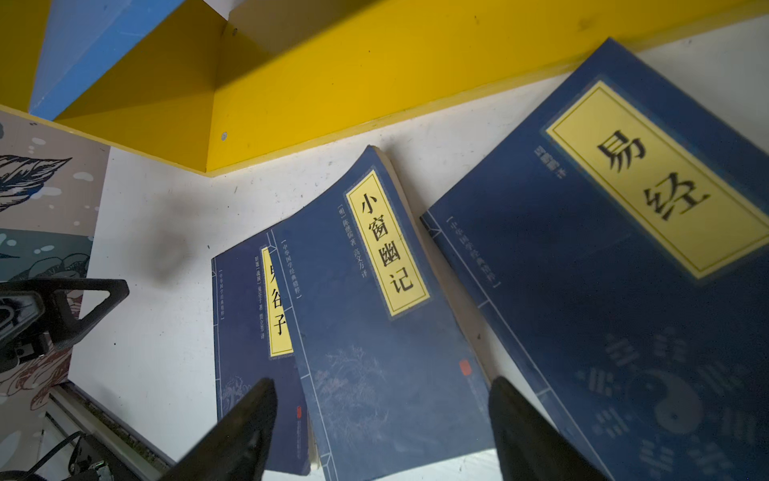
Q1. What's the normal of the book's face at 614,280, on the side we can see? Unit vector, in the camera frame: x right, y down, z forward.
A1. (-0.53, -0.05, -0.85)

